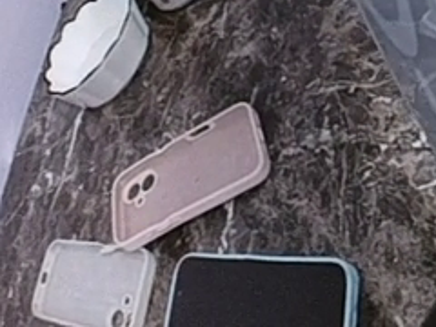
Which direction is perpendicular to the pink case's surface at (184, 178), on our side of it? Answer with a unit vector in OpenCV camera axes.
[-0.62, -0.49, -0.60]

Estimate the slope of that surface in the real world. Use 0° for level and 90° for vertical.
4°

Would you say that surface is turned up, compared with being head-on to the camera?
Yes

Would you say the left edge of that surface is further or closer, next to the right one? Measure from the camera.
Further

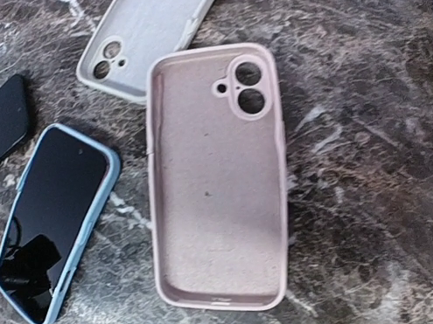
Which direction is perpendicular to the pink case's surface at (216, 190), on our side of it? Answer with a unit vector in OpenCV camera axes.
[-0.16, -0.10, -0.98]

